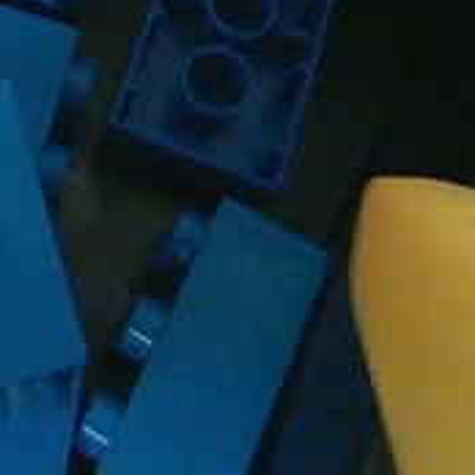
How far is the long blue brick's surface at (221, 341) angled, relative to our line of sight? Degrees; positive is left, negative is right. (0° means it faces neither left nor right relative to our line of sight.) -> -7
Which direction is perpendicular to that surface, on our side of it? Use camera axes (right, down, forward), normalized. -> [0.14, -0.21, -0.97]
